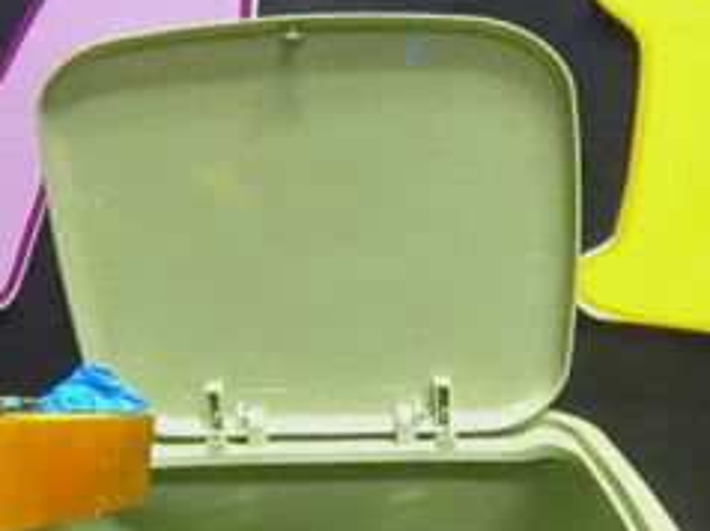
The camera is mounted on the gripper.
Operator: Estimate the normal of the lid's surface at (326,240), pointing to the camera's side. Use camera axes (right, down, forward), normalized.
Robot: (-0.04, 0.16, -0.99)
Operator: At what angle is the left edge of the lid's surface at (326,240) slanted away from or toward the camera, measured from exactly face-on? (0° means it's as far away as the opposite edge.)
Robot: Away by 4°
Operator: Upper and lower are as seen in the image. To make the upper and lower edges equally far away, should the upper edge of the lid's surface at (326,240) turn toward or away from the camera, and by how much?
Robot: Turn it away from the camera by 7°
